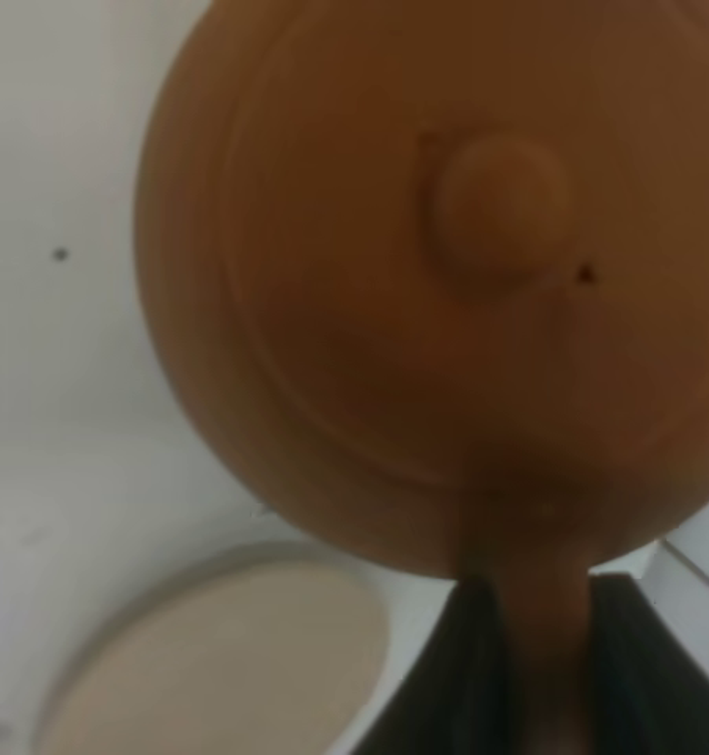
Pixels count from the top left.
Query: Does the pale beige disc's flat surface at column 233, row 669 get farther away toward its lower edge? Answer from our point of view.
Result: yes
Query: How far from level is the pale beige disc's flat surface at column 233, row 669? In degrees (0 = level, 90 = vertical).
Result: 1 degree
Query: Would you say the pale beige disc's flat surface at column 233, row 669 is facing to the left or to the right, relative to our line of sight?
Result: right
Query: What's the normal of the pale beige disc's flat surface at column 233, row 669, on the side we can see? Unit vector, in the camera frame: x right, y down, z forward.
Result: x=0.52, y=0.44, z=-0.73
